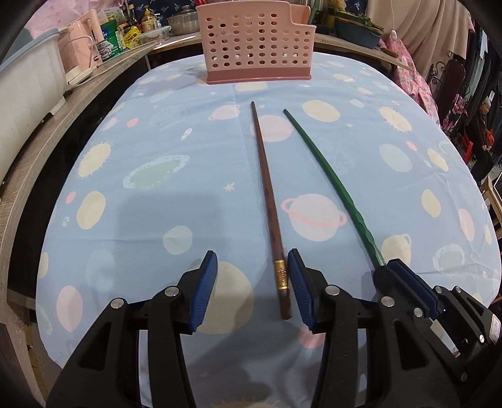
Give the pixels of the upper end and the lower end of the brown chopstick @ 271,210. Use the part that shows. 252,101 and 286,319
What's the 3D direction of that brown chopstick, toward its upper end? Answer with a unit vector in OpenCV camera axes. (-0.08, -0.85, 0.52)
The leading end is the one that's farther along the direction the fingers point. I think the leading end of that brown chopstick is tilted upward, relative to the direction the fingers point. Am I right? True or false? true
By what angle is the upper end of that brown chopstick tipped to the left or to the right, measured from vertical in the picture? 9° left
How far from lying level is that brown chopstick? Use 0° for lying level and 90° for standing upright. 0°
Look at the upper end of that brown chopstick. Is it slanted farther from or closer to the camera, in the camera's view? farther
